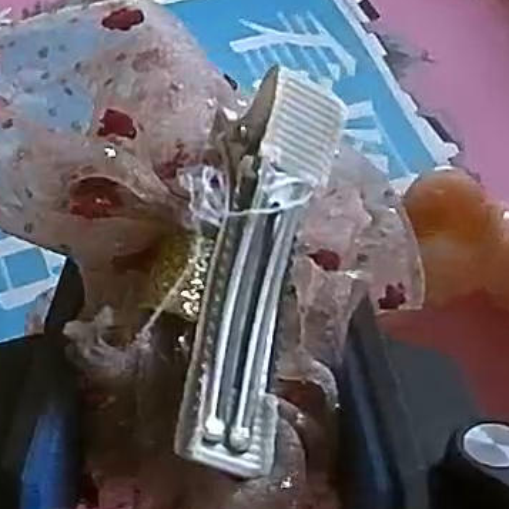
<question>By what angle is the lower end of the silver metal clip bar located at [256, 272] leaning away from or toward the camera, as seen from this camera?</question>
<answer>toward by 24 degrees</answer>
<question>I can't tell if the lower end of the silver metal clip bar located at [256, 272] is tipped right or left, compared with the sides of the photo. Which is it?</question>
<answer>left</answer>
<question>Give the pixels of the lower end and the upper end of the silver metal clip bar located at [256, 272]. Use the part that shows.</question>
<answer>[205, 471] and [305, 71]</answer>
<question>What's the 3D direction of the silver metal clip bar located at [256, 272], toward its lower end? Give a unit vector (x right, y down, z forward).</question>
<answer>x=-0.22, y=0.89, z=-0.41</answer>
